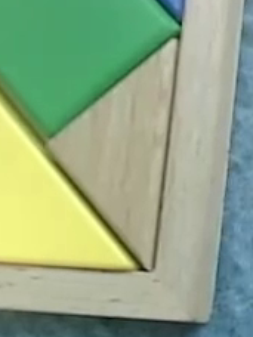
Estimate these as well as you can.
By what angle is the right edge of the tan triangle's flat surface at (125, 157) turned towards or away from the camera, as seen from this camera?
25° towards
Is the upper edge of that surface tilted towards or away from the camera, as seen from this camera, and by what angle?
15° away
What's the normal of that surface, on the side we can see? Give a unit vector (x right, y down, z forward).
[-0.40, -0.22, -0.89]
